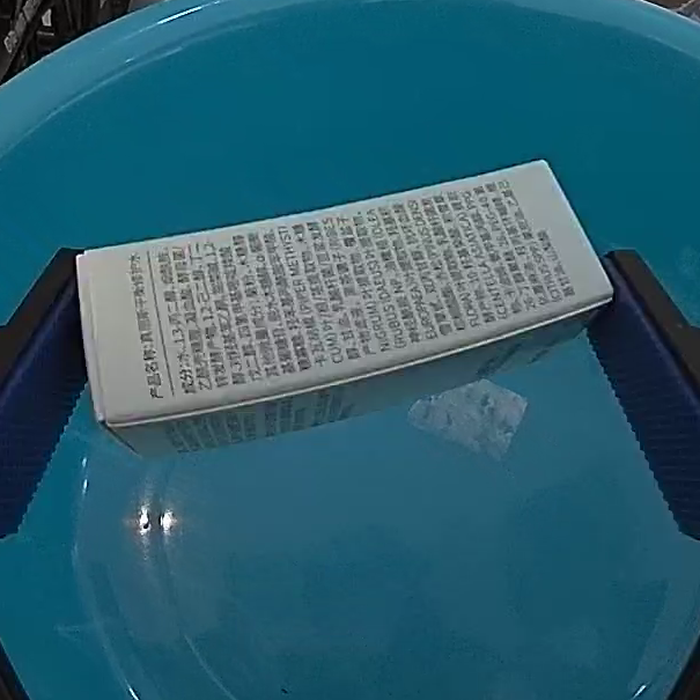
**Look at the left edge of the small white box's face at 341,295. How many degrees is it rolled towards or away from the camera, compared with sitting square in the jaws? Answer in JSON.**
{"direction": "towards", "degrees": 4}

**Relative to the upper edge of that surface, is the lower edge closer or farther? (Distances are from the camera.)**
closer

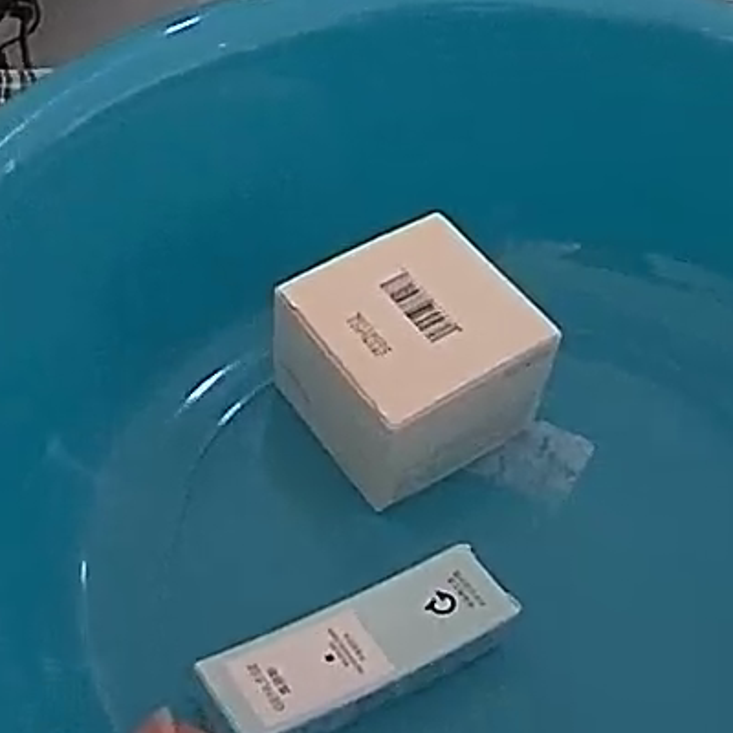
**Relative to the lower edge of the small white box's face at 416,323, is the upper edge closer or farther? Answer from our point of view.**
farther

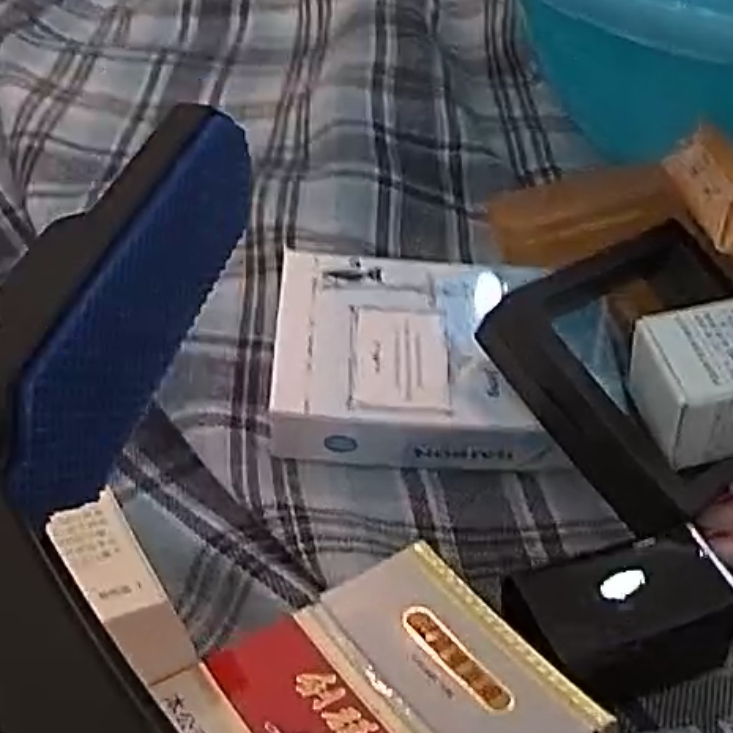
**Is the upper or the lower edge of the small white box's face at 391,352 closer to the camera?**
lower

